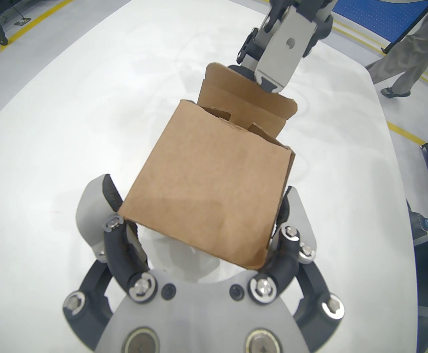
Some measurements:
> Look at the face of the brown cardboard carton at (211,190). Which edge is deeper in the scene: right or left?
Right.
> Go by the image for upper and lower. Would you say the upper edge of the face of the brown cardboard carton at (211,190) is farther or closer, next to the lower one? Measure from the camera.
Farther.
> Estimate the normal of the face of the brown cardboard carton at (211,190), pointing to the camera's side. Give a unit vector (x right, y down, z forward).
x=0.20, y=-0.29, z=-0.93
